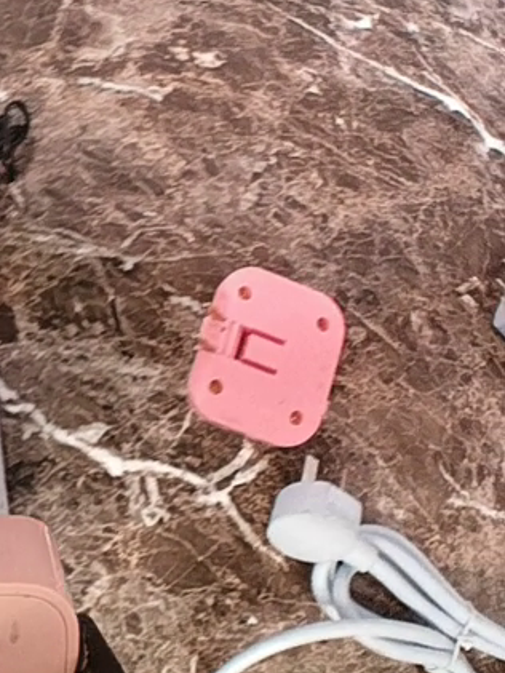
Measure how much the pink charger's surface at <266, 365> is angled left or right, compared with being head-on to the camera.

17° right.

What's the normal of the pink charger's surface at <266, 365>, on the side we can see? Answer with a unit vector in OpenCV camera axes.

x=0.27, y=-0.18, z=-0.95

